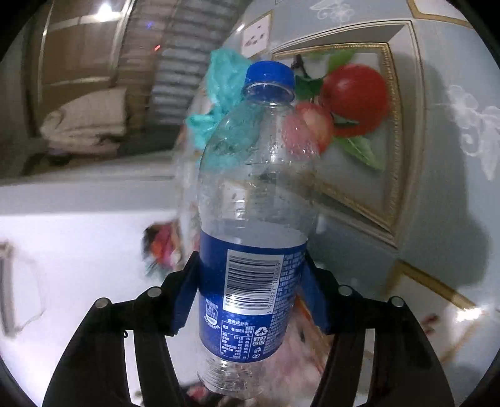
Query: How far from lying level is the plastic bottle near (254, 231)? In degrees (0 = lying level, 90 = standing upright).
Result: 8 degrees
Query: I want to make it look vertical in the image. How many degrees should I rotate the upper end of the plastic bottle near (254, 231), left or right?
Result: turn it 6 degrees left
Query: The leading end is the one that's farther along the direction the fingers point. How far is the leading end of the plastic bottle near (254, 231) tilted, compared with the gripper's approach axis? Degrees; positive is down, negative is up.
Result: -74
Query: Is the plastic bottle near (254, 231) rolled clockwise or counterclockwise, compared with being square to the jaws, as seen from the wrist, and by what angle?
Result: 6 degrees clockwise
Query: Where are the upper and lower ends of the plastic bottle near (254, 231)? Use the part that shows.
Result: (270, 61) and (234, 397)
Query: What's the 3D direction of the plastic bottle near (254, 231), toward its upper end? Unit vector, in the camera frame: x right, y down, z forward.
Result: x=0.10, y=-0.99, z=0.04
